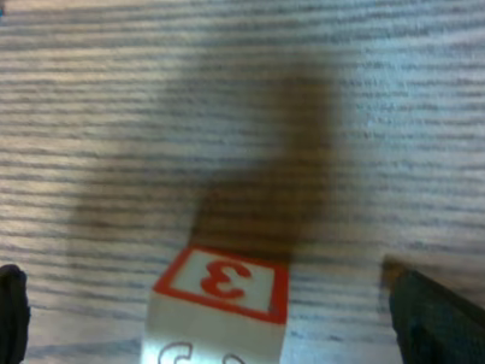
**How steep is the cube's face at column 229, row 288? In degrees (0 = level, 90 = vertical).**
89°

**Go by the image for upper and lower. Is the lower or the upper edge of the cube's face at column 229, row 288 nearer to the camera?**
lower

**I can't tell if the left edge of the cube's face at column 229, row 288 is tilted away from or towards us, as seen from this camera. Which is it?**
towards

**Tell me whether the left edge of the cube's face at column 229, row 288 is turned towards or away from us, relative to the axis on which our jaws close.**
towards

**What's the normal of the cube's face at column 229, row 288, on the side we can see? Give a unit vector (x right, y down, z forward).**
(0.20, -0.95, -0.22)

